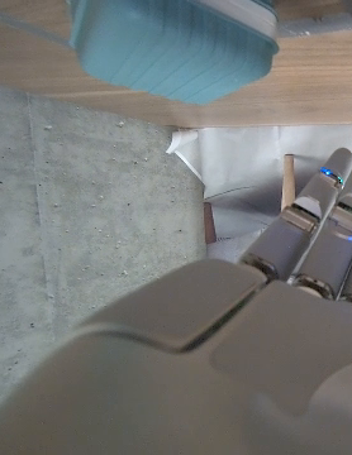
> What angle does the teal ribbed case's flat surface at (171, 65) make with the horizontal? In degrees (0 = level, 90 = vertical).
1 degree
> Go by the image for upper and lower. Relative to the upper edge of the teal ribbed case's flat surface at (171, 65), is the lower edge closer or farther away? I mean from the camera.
Farther away
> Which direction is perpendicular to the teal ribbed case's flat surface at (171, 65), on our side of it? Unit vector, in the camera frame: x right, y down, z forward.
x=0.02, y=1.00, z=0.08
